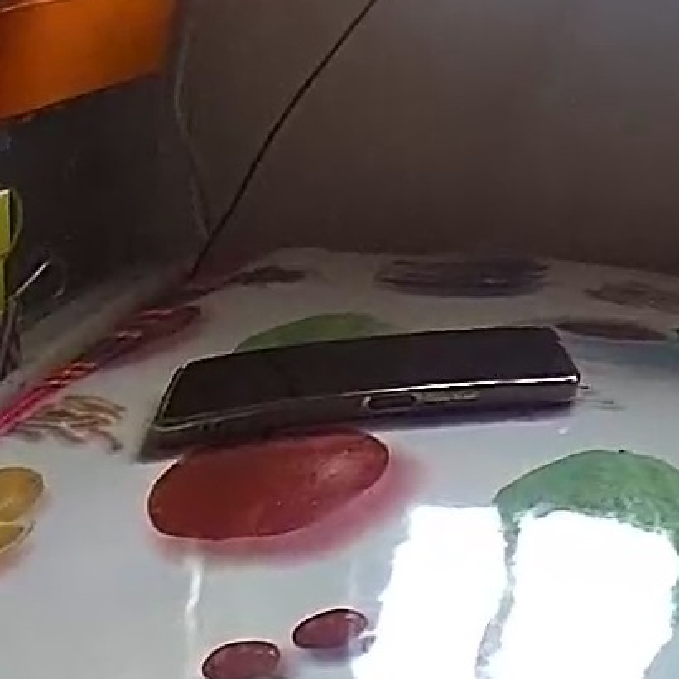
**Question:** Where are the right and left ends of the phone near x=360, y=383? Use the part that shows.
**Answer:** x=583, y=368 and x=141, y=420

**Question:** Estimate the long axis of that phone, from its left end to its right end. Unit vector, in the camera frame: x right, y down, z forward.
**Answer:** (1.00, -0.05, 0.00)

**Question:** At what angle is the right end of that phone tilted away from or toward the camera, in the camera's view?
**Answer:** 1 deg away

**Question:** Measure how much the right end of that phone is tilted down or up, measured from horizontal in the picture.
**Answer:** 7 deg up

